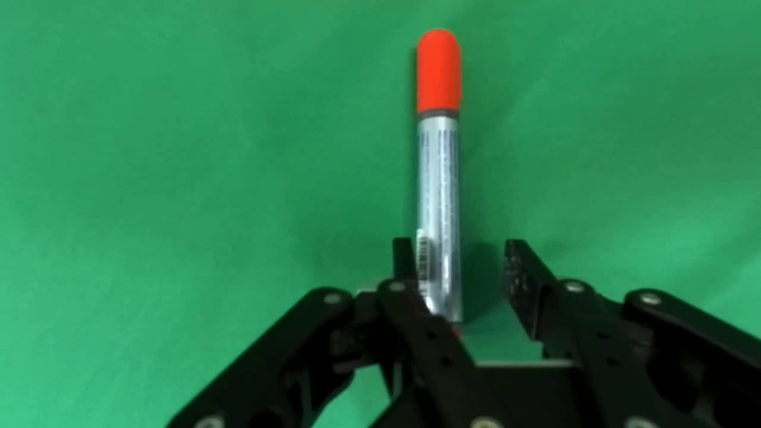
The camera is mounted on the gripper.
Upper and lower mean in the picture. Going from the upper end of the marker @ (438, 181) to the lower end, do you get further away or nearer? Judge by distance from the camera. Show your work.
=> Ends: lower (439, 324); upper (438, 29)
Axis, upper to lower (right, down, forward): (-0.01, 0.99, -0.12)
Result: nearer
